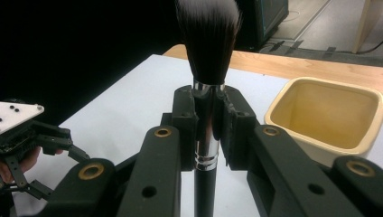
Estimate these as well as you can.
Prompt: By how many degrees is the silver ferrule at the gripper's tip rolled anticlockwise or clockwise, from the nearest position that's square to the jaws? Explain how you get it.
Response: Ends: upper <204, 79>; lower <208, 170>
Axis, lower to upper (right, down, forward): (-0.06, -0.95, -0.31)
Fingers: (-0.01, -0.31, 0.95)
Result: anticlockwise by 4°

